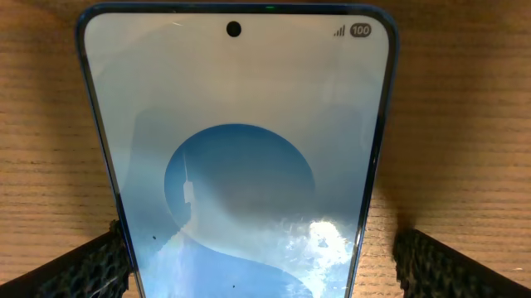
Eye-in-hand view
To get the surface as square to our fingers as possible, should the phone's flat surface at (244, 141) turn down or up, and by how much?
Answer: turn it down by 3 degrees
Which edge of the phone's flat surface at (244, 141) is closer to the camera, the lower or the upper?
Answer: the upper edge
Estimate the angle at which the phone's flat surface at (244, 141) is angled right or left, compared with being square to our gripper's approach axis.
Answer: left by 1 degree
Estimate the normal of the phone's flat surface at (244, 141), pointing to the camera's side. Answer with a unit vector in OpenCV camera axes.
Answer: (-0.02, 0.40, -0.92)
